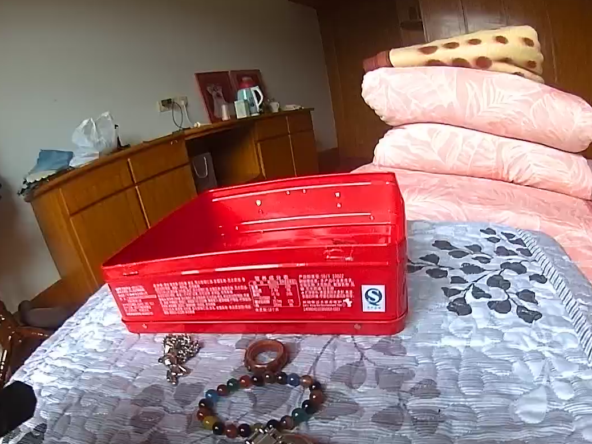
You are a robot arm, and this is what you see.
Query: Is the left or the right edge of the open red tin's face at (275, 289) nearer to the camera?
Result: The right edge.
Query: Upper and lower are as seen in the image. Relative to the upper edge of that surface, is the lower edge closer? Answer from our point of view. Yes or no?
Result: No.
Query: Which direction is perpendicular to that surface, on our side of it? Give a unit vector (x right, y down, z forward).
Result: [-0.22, 0.33, -0.92]
